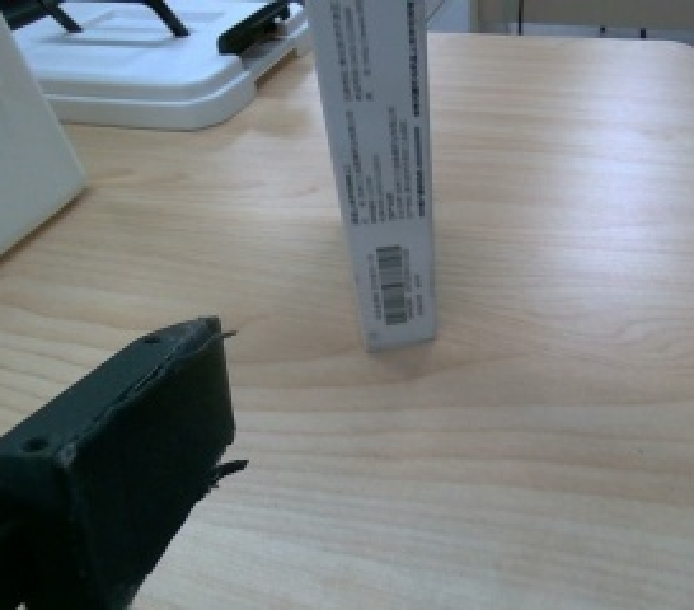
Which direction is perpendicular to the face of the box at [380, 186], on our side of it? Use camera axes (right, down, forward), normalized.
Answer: (0.05, 0.67, -0.74)
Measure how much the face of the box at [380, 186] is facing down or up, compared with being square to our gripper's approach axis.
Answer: down by 25 degrees
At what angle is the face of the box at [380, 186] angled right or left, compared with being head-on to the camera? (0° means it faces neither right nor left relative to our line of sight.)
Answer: right by 6 degrees
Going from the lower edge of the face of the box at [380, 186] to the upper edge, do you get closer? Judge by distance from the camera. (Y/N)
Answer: Y
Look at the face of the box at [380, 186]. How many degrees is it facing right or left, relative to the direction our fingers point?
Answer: right by 12 degrees
